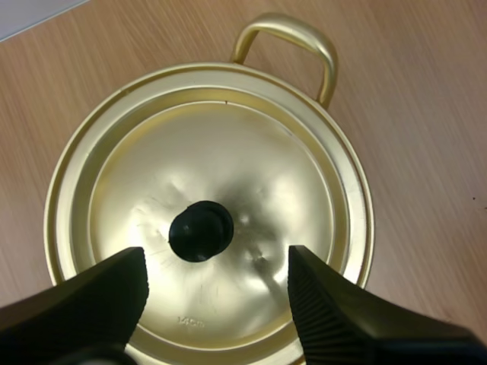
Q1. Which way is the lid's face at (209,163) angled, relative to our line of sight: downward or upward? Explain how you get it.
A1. Normal (right, down, forward): x=-0.09, y=-0.08, z=-0.99
Result: up

